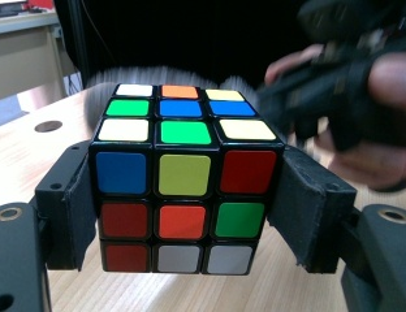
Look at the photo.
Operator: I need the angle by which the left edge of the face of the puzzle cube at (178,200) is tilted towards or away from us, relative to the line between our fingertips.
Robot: 1 deg away
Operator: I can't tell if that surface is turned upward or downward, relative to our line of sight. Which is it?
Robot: down
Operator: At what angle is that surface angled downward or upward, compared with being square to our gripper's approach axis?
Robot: 6 deg down
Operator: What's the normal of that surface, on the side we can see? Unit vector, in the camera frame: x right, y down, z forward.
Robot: [0.14, 0.41, -0.90]
